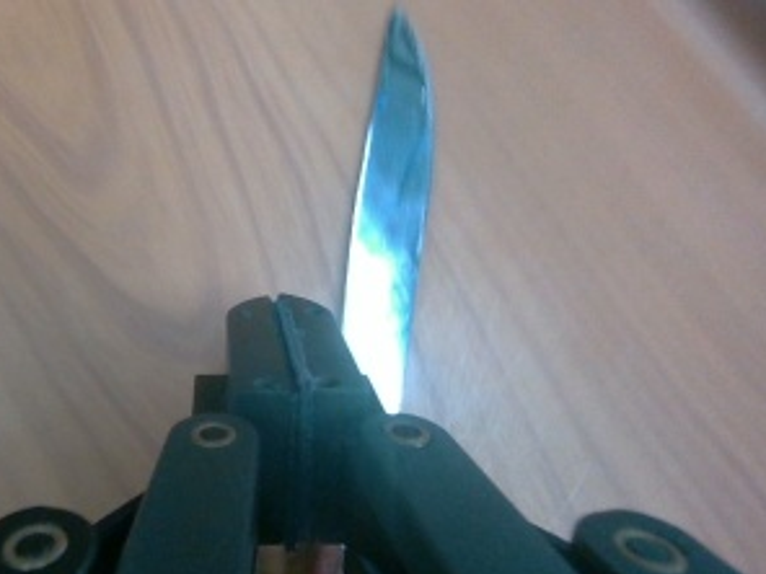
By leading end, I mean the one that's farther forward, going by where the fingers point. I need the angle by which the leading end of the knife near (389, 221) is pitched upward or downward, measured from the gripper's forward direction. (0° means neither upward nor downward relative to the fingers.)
Up by 63°.
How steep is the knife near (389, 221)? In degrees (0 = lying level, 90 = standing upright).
1°.
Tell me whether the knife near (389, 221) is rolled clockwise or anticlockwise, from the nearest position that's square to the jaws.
Clockwise.
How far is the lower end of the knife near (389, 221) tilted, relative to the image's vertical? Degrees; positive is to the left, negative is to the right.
6
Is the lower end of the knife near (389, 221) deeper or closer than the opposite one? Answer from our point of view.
Closer.
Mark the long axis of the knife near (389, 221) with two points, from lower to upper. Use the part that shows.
(370, 409) and (410, 11)
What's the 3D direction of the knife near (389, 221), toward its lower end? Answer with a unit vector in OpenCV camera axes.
x=-0.09, y=0.97, z=-0.23
